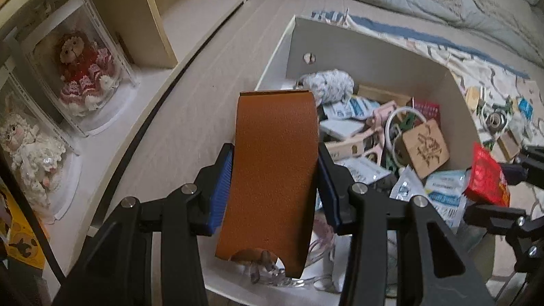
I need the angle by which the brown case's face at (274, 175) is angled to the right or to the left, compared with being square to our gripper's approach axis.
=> To the left by 5 deg.
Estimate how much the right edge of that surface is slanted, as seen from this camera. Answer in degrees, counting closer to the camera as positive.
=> 3
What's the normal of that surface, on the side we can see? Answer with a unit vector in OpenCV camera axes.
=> x=-0.05, y=-0.09, z=-0.99
